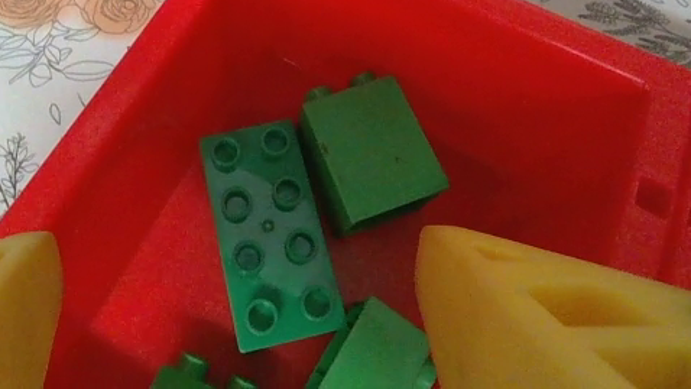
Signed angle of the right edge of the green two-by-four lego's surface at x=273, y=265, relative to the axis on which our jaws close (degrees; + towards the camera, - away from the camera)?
2
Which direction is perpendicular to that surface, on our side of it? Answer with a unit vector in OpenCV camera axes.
(0.15, -0.18, -0.97)
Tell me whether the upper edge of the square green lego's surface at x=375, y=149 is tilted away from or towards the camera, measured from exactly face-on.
Away.
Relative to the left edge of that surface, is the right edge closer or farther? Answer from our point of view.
Farther.
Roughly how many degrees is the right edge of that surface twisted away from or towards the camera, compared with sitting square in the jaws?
1 degree towards.
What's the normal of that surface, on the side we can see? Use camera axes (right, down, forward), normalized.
(0.15, -0.20, -0.97)
